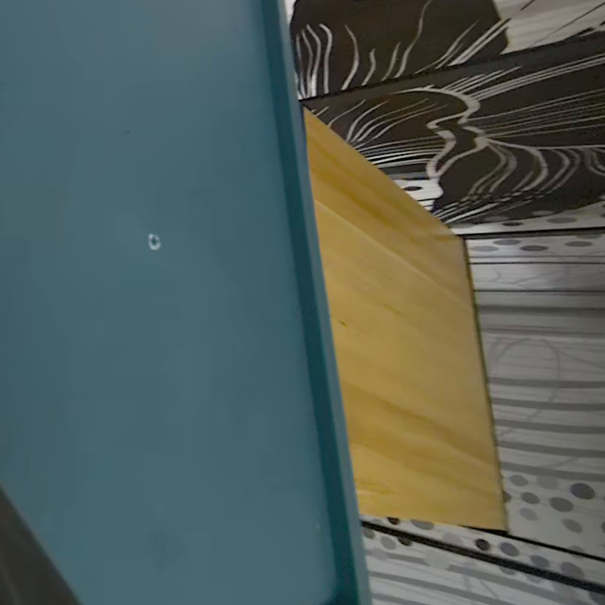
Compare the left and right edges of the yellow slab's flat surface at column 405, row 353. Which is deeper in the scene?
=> The right edge
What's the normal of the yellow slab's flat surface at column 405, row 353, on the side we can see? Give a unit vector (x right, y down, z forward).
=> x=0.94, y=-0.06, z=-0.33
